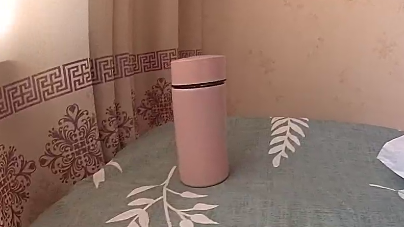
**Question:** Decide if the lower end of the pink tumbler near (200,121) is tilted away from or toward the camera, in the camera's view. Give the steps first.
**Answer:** Ends: lower (205,186); upper (198,55)
Axis, upper to lower (right, down, forward): [0.07, 0.97, 0.24]
Result: Away

